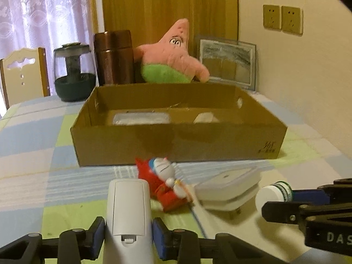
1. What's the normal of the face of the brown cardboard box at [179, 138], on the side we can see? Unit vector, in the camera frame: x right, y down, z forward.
x=0.18, y=0.48, z=-0.86
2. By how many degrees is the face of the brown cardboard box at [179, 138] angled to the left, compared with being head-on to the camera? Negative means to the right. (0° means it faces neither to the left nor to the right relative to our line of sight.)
-13
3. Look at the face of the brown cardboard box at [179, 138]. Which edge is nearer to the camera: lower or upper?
upper
